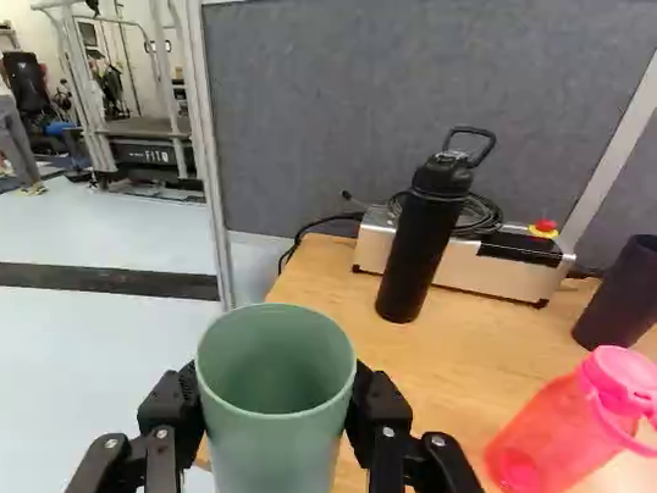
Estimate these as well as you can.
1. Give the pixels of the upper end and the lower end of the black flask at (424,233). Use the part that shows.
(464,126) and (391,321)
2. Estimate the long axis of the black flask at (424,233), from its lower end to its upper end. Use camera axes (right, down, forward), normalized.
x=0.15, y=-0.91, z=-0.39
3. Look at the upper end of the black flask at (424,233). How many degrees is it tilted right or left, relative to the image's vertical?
21° right
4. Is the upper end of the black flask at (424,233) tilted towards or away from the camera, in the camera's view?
towards
